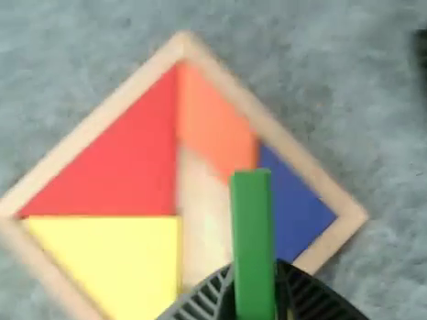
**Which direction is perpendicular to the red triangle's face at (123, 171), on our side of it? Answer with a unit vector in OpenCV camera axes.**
x=-0.20, y=-0.23, z=-0.95

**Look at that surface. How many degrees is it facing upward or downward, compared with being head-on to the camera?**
13° upward.

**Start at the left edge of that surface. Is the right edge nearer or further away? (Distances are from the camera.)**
Nearer.

